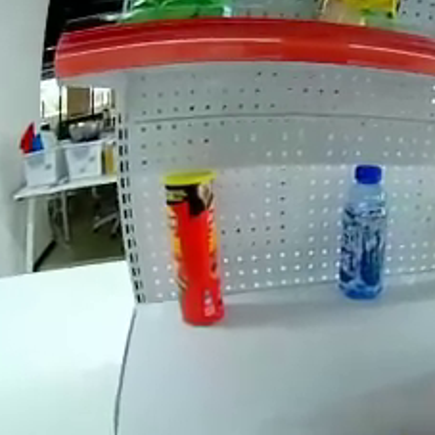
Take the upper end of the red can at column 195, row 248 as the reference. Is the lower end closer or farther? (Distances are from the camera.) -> Farther
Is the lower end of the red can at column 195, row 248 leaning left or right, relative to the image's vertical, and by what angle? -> Right by 6°
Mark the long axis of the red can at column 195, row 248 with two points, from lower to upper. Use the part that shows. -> column 205, row 325 and column 189, row 171
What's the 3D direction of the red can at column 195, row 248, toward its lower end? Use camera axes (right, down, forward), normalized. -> (0.07, 0.96, 0.28)
